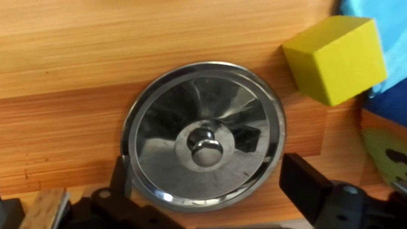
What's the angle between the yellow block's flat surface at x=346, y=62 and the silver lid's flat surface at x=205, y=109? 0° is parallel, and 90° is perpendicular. 1 deg
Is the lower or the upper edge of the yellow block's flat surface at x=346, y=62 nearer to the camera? The upper edge
